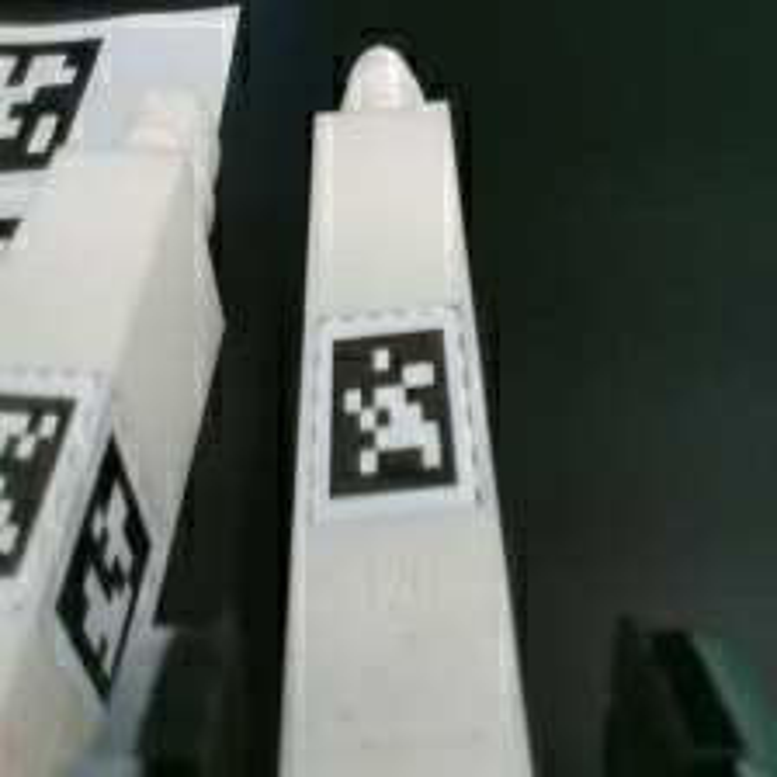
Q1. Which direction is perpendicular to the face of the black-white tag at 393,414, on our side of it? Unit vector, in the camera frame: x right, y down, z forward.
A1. x=-0.07, y=-0.71, z=-0.70

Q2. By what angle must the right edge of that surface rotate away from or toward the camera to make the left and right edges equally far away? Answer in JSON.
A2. {"turn": "away", "degrees": 5}

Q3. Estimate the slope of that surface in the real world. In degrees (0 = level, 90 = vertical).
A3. 2 deg

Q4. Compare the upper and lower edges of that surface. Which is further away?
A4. the upper edge

